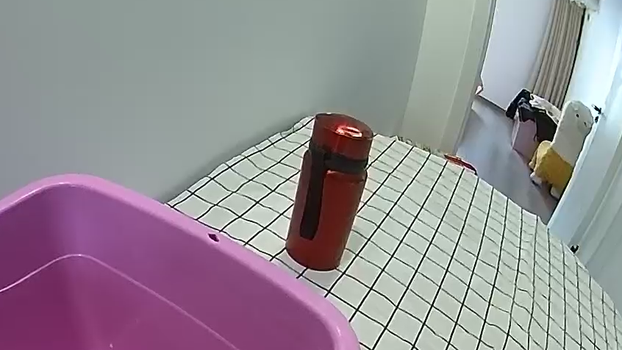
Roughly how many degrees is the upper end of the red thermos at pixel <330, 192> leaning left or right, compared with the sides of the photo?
Right by 12°

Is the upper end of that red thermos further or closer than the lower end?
Closer

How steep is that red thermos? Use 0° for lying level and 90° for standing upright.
86°

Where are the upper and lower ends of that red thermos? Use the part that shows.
<344, 114> and <311, 271>

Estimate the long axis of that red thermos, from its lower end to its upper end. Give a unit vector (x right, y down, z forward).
x=0.19, y=-0.89, z=-0.41

